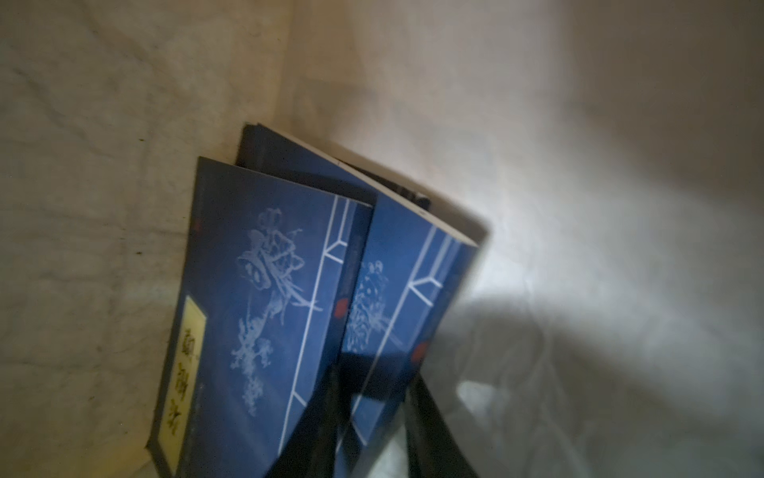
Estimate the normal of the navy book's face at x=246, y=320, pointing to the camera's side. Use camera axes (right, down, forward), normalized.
x=-0.49, y=-0.02, z=-0.87
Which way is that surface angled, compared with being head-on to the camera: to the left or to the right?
left
